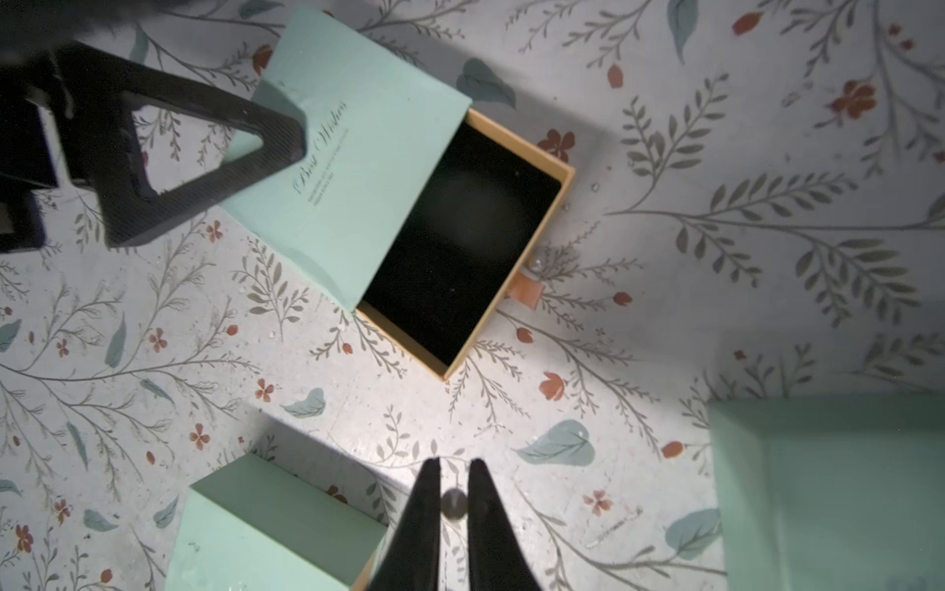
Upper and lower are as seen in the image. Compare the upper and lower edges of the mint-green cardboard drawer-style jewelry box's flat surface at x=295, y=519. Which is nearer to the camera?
lower
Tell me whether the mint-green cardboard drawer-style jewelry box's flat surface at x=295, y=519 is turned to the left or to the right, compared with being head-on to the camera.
right
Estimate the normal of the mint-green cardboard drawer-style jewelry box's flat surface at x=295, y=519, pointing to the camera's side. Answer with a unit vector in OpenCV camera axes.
(0.30, -0.95, -0.08)
